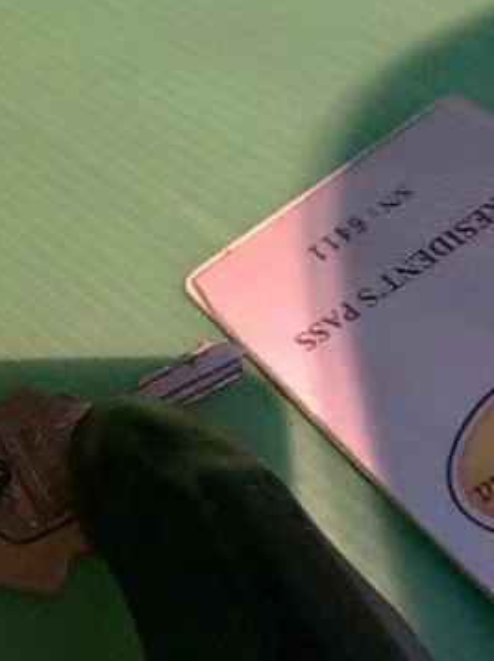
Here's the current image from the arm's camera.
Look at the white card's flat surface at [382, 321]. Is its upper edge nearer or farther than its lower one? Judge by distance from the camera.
Farther.
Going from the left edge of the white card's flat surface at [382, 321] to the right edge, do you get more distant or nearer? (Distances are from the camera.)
More distant.
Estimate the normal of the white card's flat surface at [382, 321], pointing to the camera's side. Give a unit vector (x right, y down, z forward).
[0.08, -0.46, -0.88]
